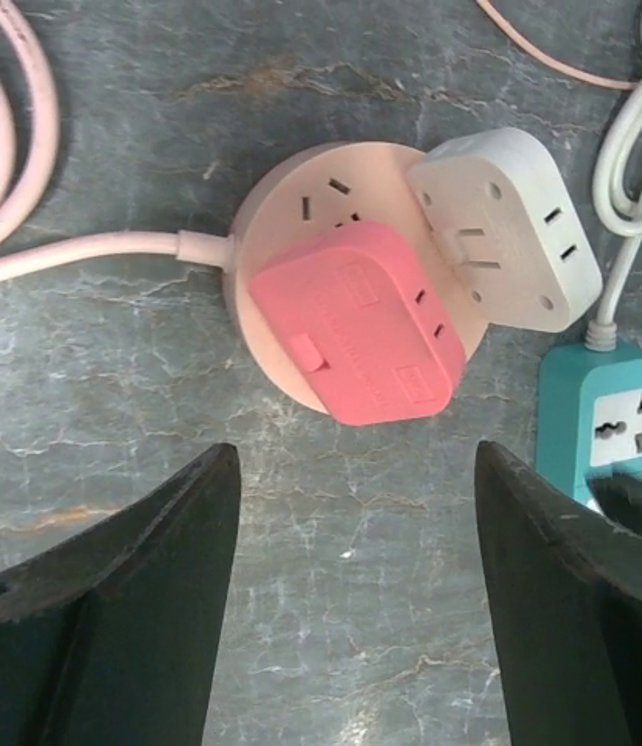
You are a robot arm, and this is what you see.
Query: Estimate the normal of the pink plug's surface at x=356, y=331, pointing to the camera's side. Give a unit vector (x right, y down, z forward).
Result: (-0.40, 0.62, -0.68)
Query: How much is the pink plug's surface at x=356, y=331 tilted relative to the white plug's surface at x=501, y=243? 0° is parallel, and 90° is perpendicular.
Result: 30 degrees
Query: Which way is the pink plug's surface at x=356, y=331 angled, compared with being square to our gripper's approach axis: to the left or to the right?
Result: to the left
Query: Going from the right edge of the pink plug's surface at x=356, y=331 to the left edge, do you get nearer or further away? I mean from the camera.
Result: further away
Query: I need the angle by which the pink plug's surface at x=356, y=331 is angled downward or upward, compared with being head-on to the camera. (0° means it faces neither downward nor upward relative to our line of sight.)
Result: downward by 38 degrees
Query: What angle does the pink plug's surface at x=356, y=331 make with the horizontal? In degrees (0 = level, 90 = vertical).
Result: 46 degrees
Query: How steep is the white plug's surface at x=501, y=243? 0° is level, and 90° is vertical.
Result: 76 degrees
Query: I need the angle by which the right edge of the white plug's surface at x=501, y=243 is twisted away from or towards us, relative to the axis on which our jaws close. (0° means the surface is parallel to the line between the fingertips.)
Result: towards us by 47 degrees
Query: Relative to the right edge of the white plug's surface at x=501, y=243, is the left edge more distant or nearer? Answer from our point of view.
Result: more distant
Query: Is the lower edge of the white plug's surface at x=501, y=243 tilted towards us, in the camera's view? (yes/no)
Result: no
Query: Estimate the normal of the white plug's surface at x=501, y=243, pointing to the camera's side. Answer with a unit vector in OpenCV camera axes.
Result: (-0.74, 0.60, -0.29)
